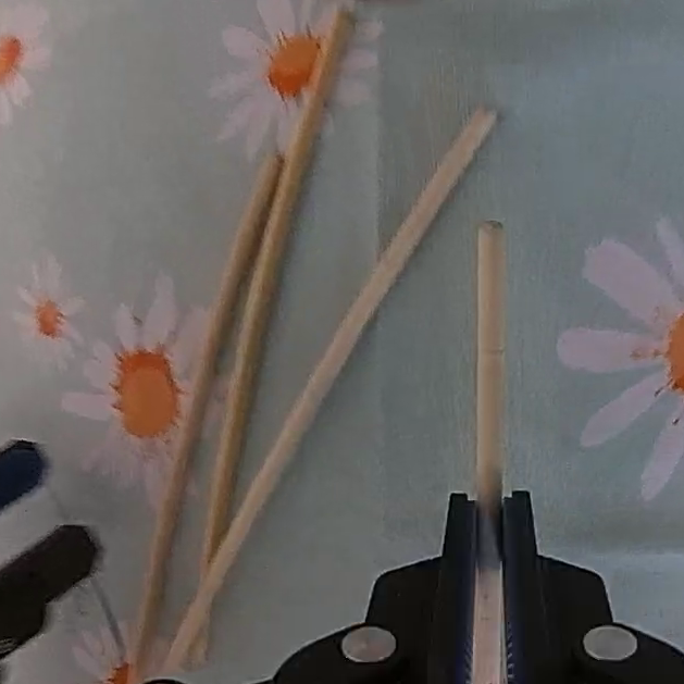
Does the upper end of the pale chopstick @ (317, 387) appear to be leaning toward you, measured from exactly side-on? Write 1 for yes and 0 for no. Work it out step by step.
Ends: upper (489, 110); lower (166, 672)
Axis, lower to upper (right, down, forward): (0.50, -0.84, -0.20)
Result: 1
